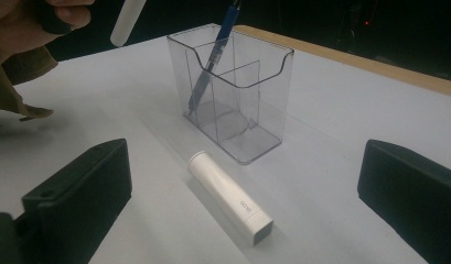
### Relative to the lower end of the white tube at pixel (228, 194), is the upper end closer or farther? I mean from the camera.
Farther

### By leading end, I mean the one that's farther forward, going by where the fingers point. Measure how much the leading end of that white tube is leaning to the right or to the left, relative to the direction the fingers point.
37 degrees to the left

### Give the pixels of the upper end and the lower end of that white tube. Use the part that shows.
(193, 155) and (265, 236)

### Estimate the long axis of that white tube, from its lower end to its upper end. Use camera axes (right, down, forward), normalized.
x=-0.60, y=-0.52, z=0.61

